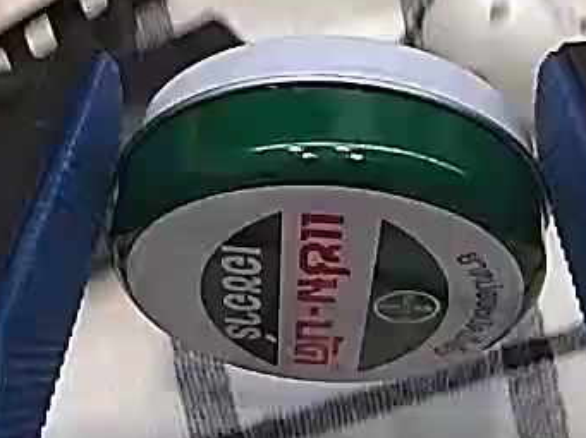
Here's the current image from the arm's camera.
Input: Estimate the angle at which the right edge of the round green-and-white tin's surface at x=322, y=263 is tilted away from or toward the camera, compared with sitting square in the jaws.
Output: 2° toward the camera.
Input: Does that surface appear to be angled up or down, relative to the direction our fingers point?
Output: Down.
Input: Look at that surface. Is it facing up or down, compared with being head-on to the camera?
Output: Down.
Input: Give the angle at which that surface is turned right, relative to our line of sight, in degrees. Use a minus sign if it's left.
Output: -3
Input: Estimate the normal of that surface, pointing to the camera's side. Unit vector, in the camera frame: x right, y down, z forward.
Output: [-0.05, 0.79, -0.62]
